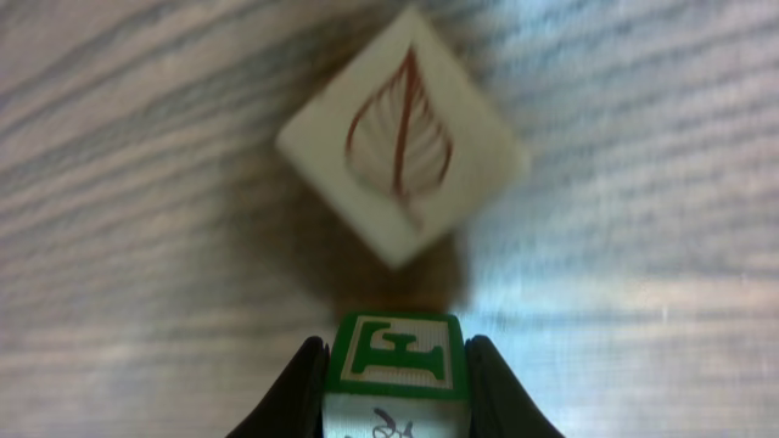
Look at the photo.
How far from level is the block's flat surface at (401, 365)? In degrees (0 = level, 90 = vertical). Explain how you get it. Normal (right, down, forward): [-0.02, -0.92, -0.38]
Up: [-0.10, 0.38, -0.92]
Result: 90°
